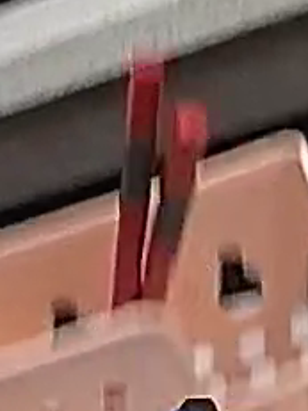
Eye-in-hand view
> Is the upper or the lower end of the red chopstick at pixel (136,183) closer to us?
upper
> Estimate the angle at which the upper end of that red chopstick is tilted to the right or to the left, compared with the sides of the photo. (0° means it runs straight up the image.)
right by 6 degrees
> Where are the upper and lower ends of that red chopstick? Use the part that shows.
(148,56) and (123,309)
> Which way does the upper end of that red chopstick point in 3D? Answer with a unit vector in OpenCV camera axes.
[0.09, -0.78, -0.62]
